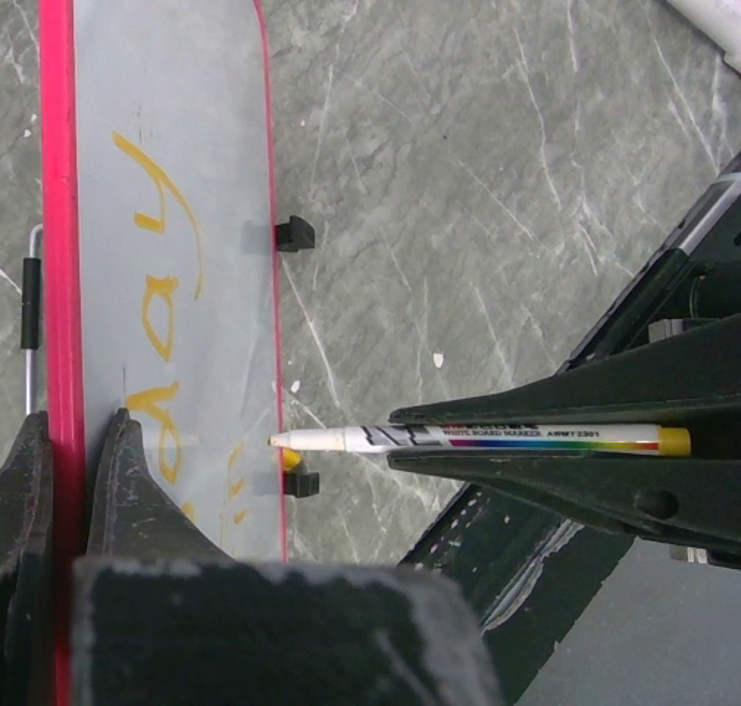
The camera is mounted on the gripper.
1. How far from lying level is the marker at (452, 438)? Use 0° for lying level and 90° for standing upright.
45 deg
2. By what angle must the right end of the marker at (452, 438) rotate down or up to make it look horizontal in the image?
0 deg
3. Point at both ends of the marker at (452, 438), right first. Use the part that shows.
(689, 436) and (269, 440)
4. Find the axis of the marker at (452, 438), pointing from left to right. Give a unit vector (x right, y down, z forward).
x=0.98, y=-0.08, z=-0.20
